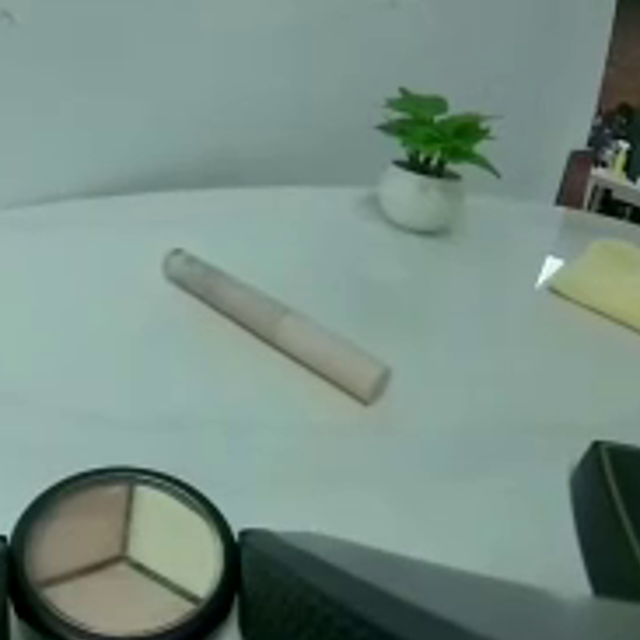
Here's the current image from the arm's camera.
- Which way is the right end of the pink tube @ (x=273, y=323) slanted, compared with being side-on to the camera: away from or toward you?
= toward
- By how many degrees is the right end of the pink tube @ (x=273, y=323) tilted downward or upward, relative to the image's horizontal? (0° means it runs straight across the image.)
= 31° down
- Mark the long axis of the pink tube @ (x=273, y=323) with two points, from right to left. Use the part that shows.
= (x=385, y=391) and (x=164, y=259)
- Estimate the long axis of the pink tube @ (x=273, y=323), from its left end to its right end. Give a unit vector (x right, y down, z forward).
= [0.78, 0.44, -0.45]
